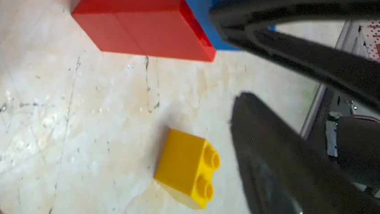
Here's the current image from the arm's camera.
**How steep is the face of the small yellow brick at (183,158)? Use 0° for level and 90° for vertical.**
90 degrees

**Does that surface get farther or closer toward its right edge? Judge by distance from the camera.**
closer

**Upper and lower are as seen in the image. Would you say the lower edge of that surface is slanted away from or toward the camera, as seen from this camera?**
toward the camera

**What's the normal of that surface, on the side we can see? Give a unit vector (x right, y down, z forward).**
(-0.46, -0.45, -0.77)

